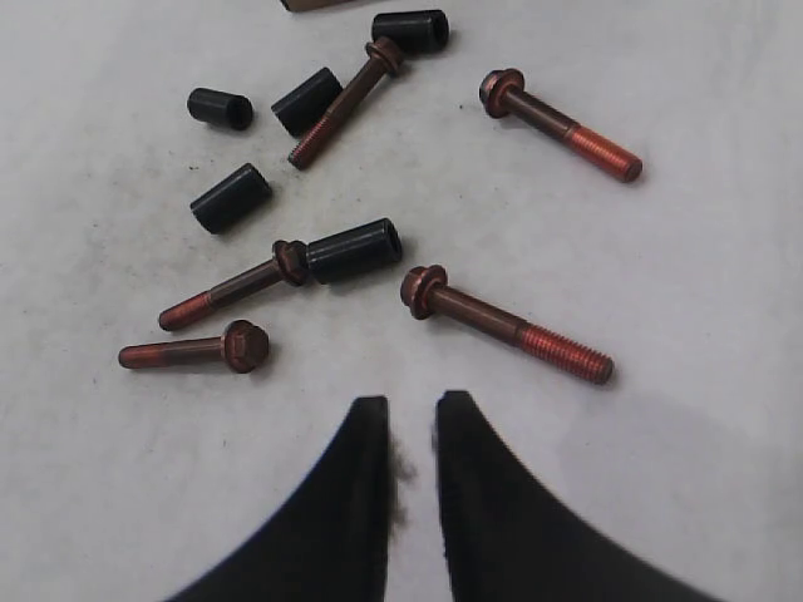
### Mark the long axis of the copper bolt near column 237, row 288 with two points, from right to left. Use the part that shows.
column 309, row 253 and column 160, row 326

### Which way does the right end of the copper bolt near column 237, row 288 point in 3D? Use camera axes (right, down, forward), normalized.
x=0.86, y=-0.38, z=-0.33

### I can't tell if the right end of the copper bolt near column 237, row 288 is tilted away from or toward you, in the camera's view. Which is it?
Toward

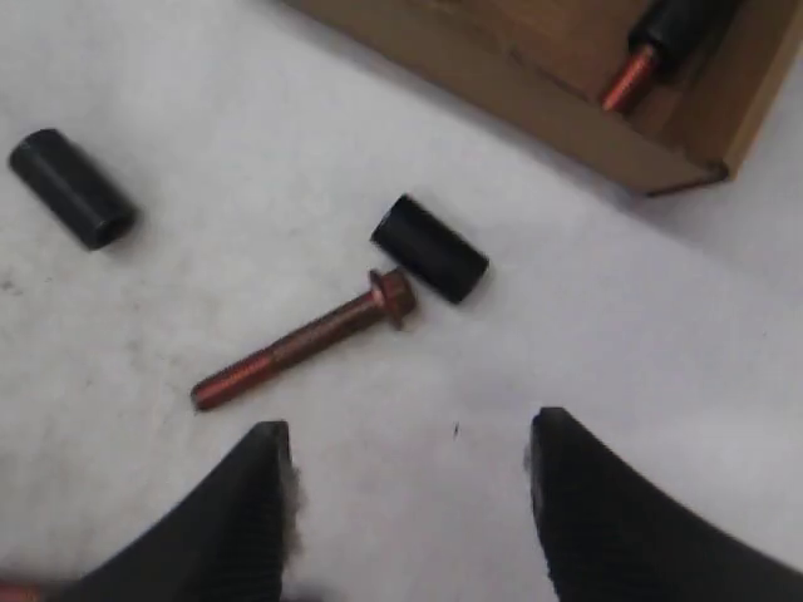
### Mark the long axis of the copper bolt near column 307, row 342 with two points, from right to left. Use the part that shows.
column 411, row 287 and column 193, row 402

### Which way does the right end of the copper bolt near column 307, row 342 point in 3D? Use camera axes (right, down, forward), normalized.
x=0.88, y=-0.46, z=-0.06

